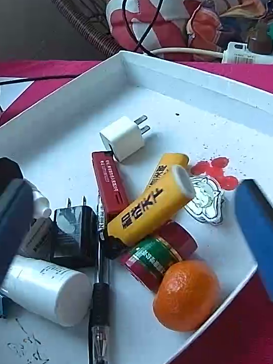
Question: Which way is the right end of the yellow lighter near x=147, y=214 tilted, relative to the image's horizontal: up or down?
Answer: Up

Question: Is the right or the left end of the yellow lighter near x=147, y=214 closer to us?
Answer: Right

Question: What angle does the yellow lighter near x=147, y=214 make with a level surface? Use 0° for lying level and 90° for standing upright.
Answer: 34 degrees

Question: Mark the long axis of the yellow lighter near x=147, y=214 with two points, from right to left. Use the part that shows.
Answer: x=192, y=178 and x=100, y=247

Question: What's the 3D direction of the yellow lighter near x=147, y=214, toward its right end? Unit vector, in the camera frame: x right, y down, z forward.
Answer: (0.67, -0.57, -0.48)

